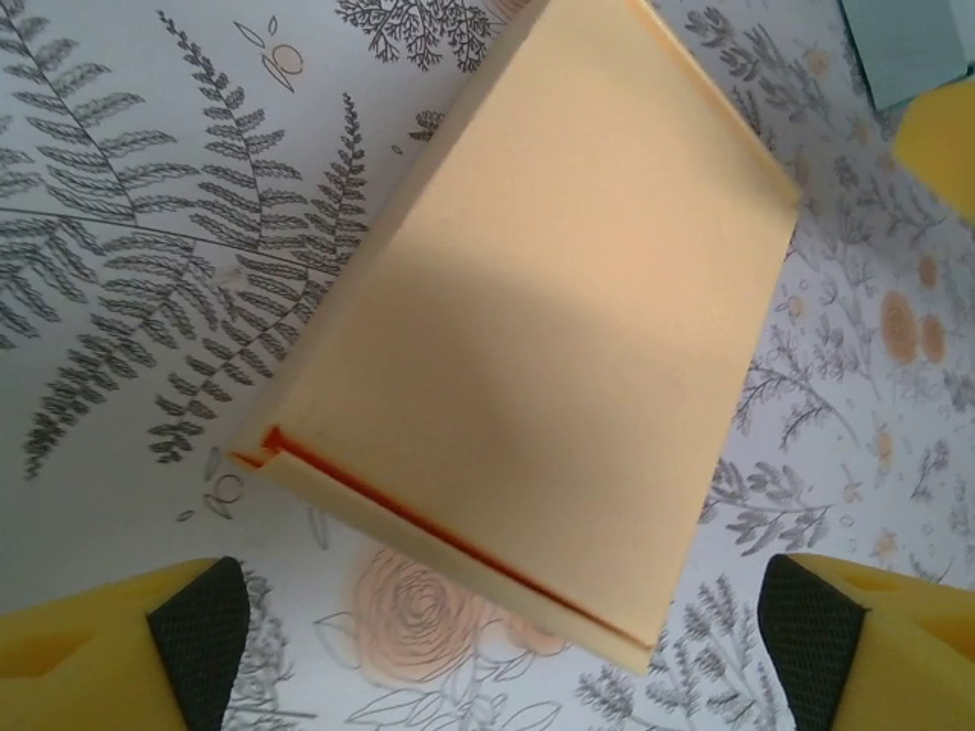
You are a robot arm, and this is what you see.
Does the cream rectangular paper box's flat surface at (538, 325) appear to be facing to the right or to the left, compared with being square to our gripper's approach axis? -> To the right
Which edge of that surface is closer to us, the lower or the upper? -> The lower edge
